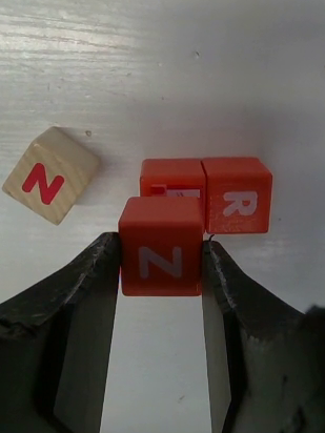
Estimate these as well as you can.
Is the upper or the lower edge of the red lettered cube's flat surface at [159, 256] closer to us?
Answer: Upper.
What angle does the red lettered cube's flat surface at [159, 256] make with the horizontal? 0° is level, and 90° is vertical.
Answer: 3°.
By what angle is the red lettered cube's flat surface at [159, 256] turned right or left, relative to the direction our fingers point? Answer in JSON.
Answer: {"direction": "right", "degrees": 6}
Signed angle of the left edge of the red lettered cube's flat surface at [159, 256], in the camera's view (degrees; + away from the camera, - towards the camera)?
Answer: -2
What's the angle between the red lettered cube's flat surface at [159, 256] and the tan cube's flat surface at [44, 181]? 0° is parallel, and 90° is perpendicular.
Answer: 1°.
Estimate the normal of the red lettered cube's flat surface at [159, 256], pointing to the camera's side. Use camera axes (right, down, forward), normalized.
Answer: x=0.04, y=0.36, z=-0.93
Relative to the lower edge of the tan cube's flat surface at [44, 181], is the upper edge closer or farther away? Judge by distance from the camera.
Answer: Closer.
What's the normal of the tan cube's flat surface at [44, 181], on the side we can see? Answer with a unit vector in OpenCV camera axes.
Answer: x=0.02, y=0.36, z=-0.93
